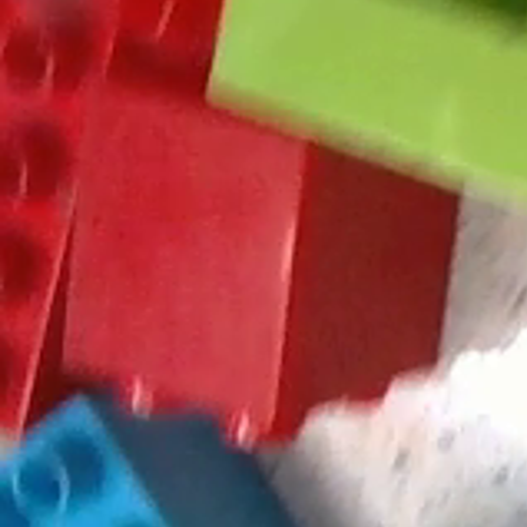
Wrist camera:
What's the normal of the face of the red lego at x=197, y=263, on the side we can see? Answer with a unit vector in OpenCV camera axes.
[-0.66, 0.14, -0.74]

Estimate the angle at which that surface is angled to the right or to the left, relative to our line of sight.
44 deg left

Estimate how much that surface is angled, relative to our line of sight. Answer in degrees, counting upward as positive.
-11

